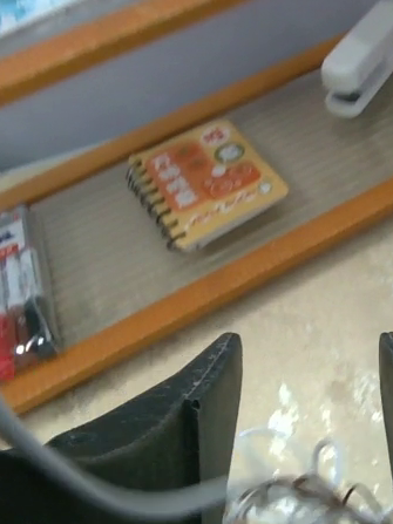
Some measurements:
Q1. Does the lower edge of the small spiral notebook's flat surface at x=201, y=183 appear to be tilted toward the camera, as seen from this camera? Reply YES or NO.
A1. YES

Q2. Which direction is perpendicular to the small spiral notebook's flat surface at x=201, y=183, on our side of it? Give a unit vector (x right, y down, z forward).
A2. [-0.29, -0.63, -0.72]

